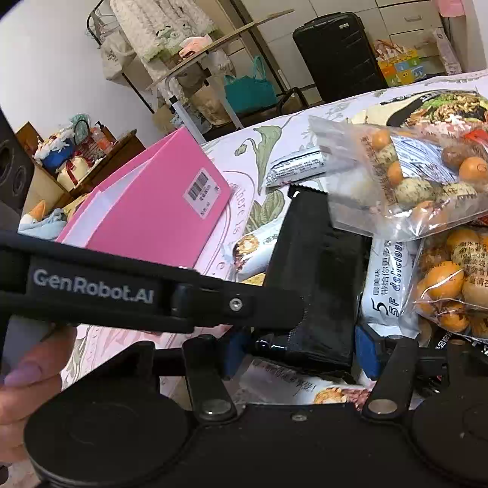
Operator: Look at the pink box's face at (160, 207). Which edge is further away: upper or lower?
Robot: the upper edge
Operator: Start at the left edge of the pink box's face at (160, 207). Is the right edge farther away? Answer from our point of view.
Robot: yep
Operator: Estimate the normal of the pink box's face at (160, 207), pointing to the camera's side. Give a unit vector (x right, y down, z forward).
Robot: x=0.75, y=-0.08, z=-0.65
